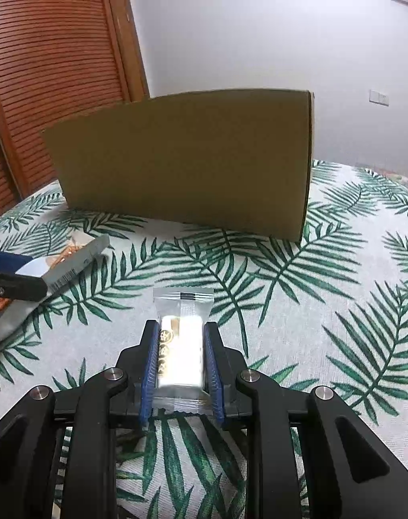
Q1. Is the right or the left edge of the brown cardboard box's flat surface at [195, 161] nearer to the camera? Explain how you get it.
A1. Normal (right, down, forward): (-0.41, 0.64, -0.65)
Result: Right.

